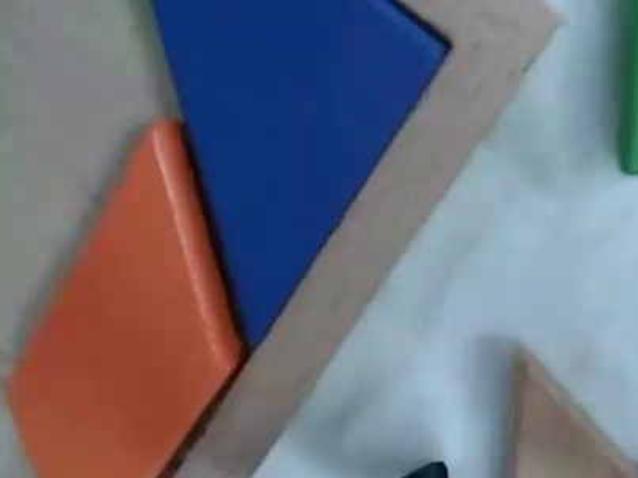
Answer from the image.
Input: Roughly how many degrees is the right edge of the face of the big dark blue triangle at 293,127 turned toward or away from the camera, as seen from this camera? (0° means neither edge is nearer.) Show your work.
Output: Normal (right, down, forward): [-0.22, 0.18, -0.96]
Result: 14 degrees toward the camera.
